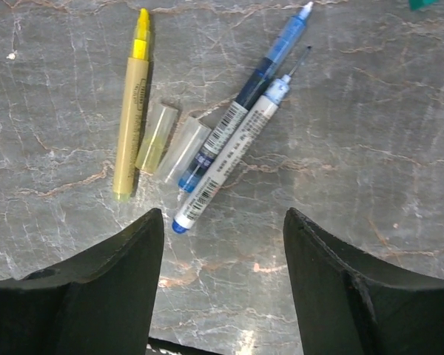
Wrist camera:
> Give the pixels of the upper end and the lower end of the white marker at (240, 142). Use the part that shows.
(309, 45) and (175, 231)
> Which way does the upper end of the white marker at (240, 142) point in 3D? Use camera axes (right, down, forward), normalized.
[0.58, -0.79, -0.19]
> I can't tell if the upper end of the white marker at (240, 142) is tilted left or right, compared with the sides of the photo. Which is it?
right
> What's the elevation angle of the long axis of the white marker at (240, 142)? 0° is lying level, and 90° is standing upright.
1 degree
